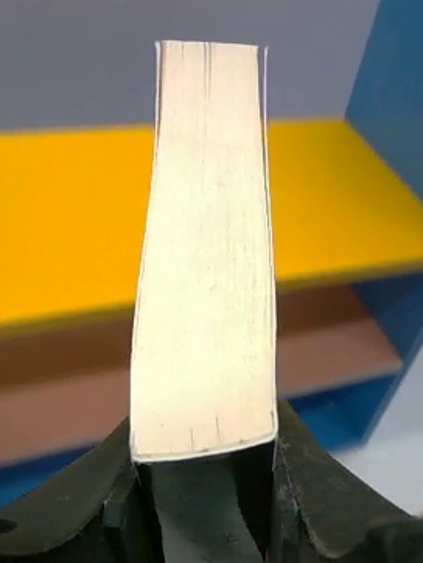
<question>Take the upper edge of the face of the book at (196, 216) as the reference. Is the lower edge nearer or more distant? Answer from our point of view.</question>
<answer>nearer</answer>
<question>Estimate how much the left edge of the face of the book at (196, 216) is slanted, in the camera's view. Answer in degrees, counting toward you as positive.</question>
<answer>-3</answer>
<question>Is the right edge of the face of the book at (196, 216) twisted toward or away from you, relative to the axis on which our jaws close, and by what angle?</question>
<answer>1 degree away from me</answer>
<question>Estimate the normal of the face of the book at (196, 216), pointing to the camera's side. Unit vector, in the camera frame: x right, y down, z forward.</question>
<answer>[-0.03, -0.55, -0.84]</answer>
